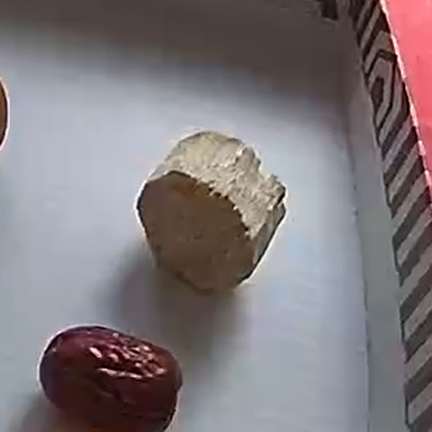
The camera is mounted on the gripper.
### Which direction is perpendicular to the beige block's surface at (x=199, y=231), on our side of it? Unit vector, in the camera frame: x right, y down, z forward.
[-0.52, 0.46, -0.72]

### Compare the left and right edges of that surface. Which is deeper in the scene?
Left

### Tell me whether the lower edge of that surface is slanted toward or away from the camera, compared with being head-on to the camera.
Away

